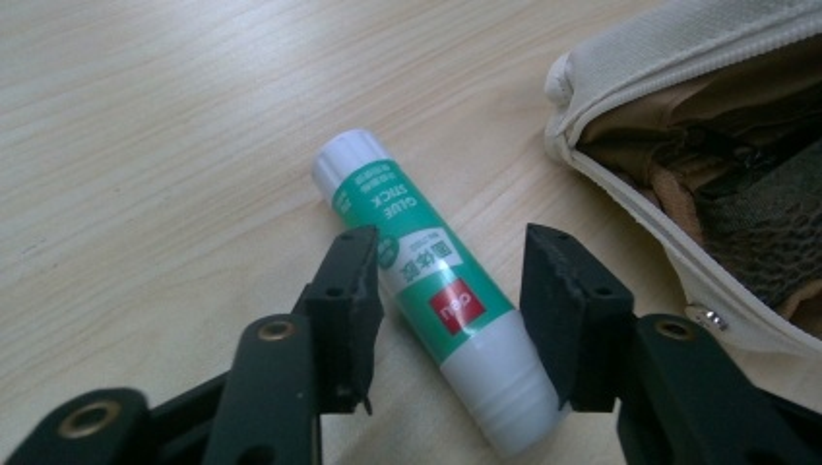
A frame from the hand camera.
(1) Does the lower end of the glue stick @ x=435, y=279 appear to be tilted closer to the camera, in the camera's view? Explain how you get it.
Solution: Ends: lower x=543, y=436; upper x=336, y=136
Axis, upper to lower (right, down, forward): [0.53, 0.76, -0.36]
Result: yes
